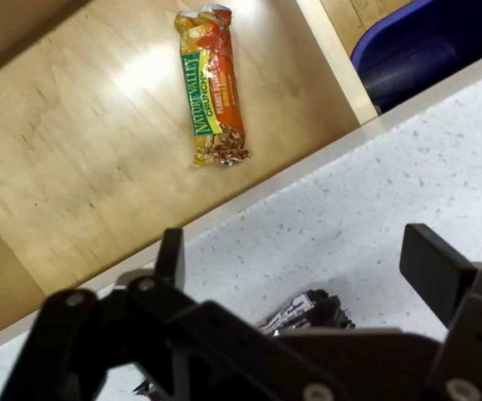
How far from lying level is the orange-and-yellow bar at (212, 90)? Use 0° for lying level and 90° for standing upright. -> 1°.
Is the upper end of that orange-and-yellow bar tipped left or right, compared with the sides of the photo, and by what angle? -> 8° left.
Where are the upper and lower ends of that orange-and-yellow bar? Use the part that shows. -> (200, 6) and (223, 166)
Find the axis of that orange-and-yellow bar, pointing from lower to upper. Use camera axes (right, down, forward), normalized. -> (-0.13, -0.95, -0.28)
